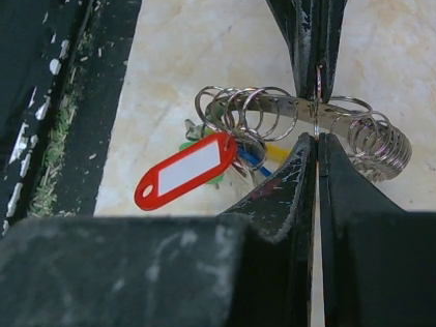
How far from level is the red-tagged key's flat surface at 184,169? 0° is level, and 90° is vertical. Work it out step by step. Normal (right, down, forward): [-0.50, -0.44, -0.74]
Up: [0.00, -0.31, -0.95]
Result: 32°
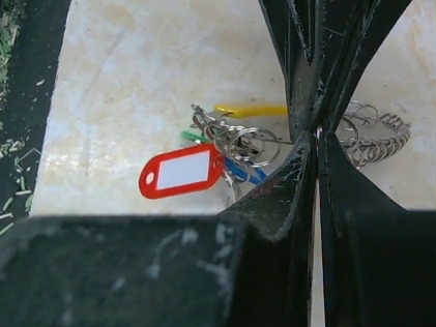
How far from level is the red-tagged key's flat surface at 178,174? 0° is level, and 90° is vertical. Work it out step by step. Normal (right, down, forward): [-0.63, -0.21, -0.75]
Up: [0.04, -0.08, -1.00]
Result: 42°
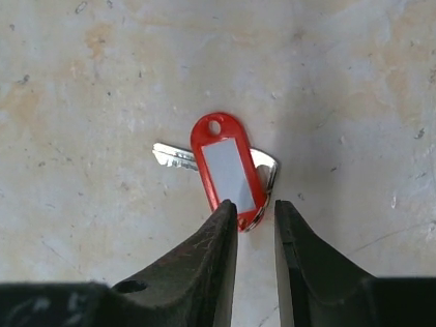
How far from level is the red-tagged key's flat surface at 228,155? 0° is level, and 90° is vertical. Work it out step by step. Normal (right, down, forward): [-0.34, 0.20, -0.92]
Up: [-0.31, 0.20, -0.93]
Result: 2°
